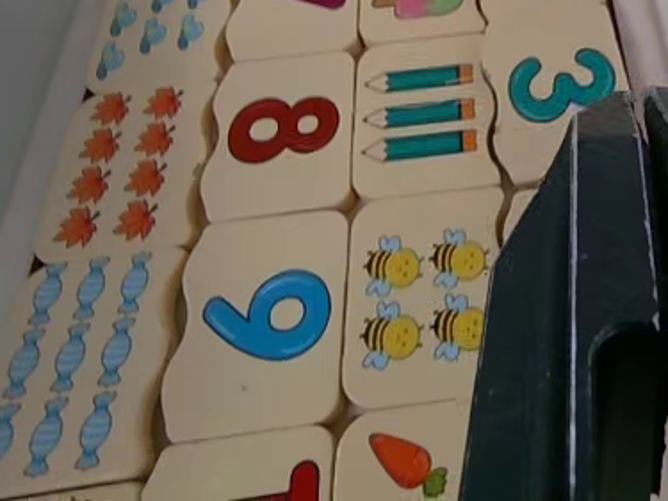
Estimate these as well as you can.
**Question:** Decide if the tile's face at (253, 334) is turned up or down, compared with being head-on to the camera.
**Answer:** up

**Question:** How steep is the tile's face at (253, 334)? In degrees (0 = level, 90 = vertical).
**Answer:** 1°

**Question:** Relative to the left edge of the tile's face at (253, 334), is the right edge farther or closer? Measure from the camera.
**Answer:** closer

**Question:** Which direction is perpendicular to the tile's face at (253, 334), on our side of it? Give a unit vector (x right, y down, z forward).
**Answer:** x=-0.30, y=-0.35, z=-0.89

